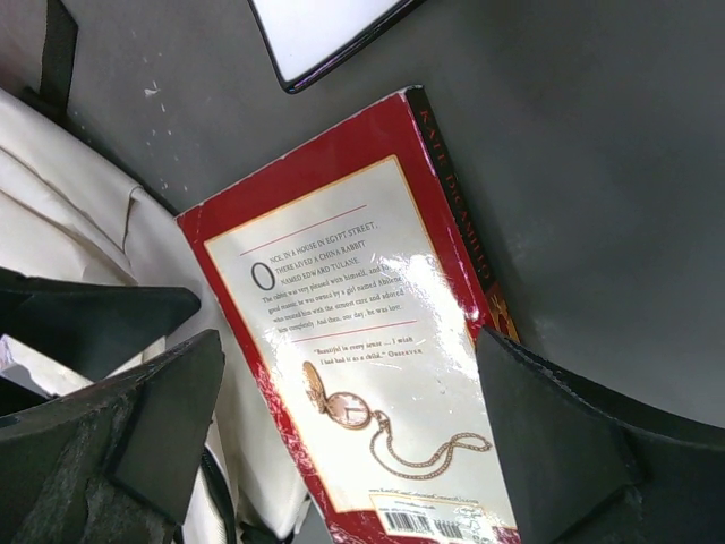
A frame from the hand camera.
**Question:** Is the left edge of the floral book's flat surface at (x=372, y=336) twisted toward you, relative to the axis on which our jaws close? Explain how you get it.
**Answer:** Normal (right, down, forward): x=-0.51, y=0.36, z=-0.78
Line between the fingertips: x=1.00, y=0.01, z=0.01
Result: Nope

